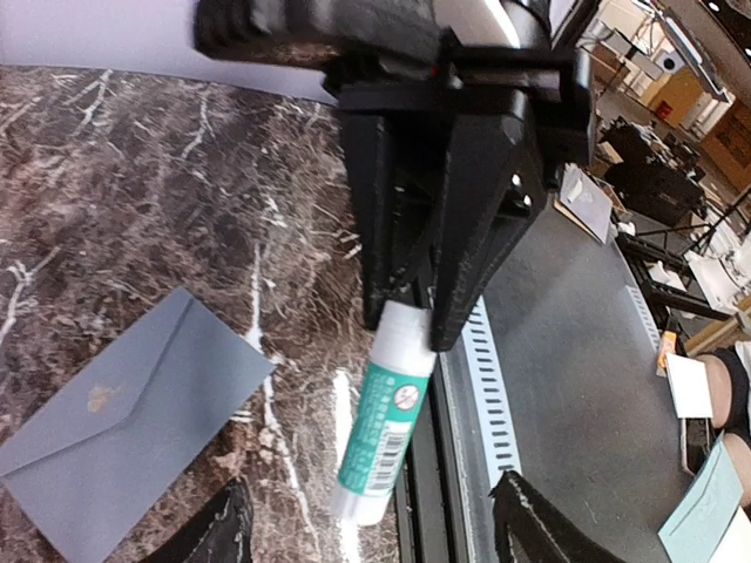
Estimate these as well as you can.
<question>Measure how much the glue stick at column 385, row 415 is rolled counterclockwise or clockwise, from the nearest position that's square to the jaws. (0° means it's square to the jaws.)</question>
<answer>clockwise by 17 degrees</answer>
